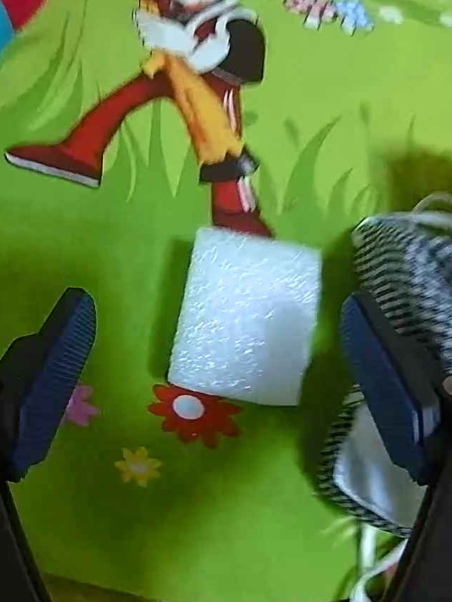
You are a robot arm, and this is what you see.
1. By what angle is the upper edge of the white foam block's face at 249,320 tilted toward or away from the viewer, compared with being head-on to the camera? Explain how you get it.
Normal (right, down, forward): x=0.17, y=-0.18, z=-0.97
Result: 8° away from the viewer
